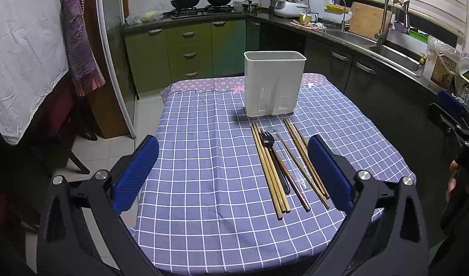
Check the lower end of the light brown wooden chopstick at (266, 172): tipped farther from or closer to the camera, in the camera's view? closer to the camera
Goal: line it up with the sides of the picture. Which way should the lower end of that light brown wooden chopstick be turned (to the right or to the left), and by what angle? turn it 17 degrees to the left
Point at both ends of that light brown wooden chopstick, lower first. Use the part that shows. (280, 219) and (252, 124)
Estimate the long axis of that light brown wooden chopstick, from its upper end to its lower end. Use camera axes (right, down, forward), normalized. [0.13, 0.71, -0.70]
